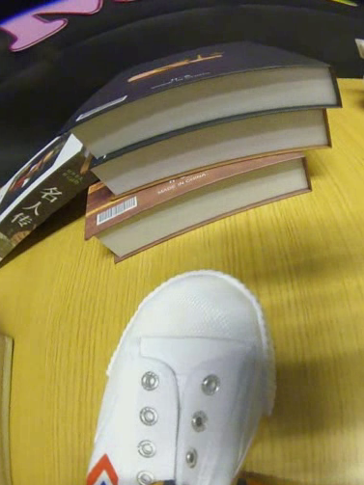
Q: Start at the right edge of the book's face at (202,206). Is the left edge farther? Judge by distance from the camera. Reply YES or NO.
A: NO
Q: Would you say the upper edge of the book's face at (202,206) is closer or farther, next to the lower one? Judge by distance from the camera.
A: closer
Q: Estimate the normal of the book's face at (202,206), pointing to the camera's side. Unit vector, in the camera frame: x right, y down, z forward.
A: x=0.15, y=0.62, z=-0.77
